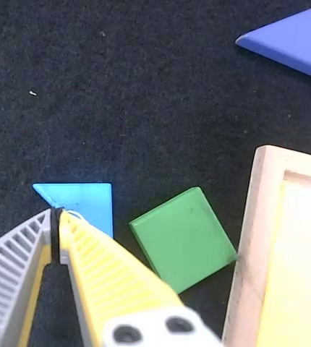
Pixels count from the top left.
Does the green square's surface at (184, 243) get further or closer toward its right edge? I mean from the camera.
further

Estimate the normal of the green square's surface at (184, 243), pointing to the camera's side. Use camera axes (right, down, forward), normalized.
x=0.30, y=-0.12, z=-0.95

